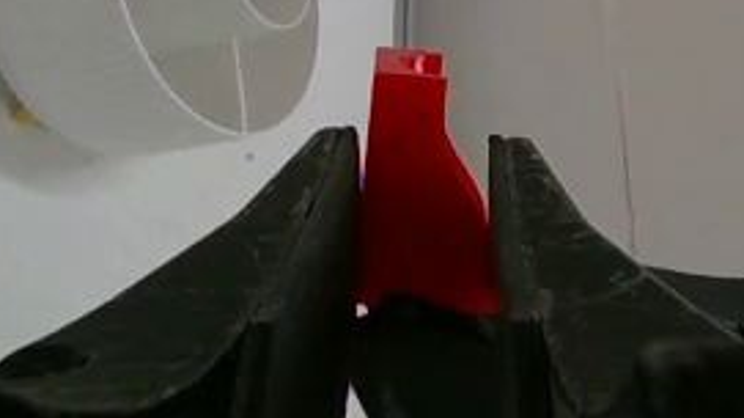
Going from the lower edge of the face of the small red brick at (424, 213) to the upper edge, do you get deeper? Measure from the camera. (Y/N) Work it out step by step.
Normal (right, down, forward): (0.00, 0.14, -0.99)
Result: N
